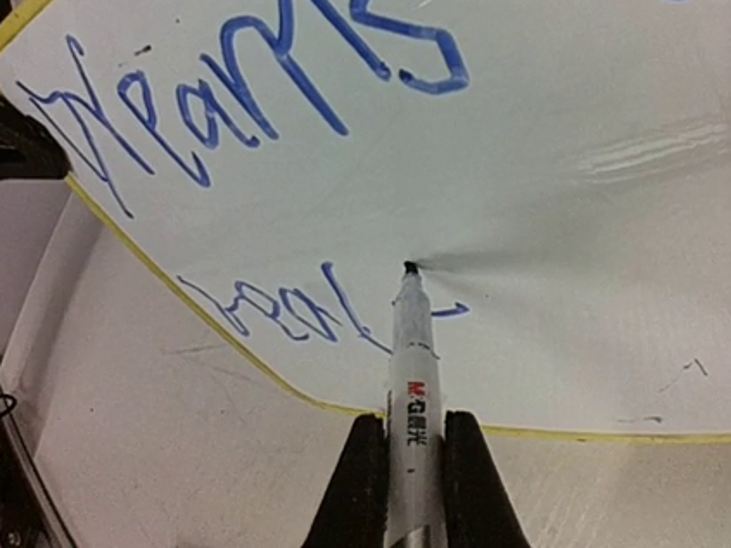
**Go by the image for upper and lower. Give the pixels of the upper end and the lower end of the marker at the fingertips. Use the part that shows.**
(413, 263) and (416, 547)

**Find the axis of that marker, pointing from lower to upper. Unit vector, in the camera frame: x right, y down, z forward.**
[0.07, -0.53, 0.84]

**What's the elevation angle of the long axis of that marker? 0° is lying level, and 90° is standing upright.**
31°.

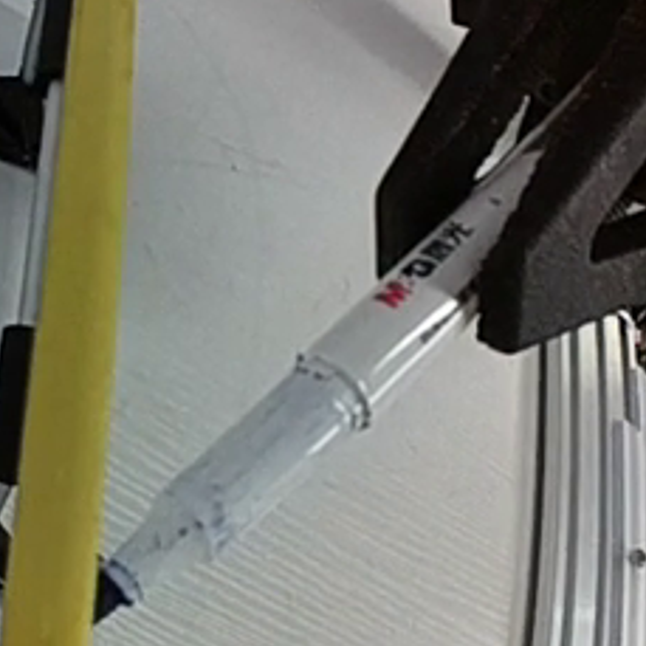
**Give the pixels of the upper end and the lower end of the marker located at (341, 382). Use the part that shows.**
(564, 131) and (99, 616)

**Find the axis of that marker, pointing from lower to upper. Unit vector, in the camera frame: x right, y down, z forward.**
[0.63, -0.62, 0.46]

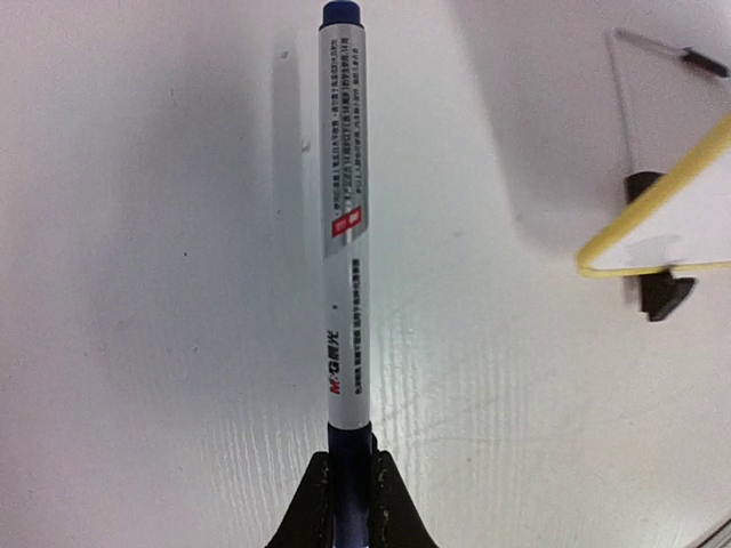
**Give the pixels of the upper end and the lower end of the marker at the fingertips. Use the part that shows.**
(340, 1) and (355, 547)

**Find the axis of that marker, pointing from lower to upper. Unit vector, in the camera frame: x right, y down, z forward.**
[-0.02, -0.99, -0.11]

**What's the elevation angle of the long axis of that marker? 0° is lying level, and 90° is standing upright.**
5°.

